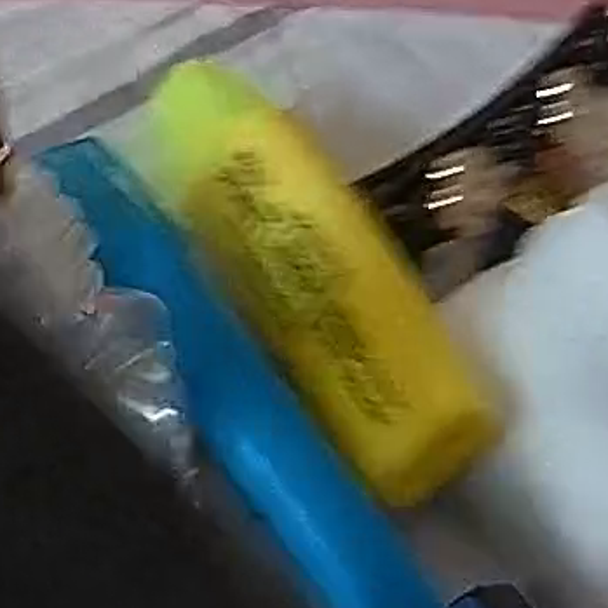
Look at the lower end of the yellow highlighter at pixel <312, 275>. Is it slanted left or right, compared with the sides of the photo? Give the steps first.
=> Ends: lower <448, 482>; upper <167, 73>
Result: right
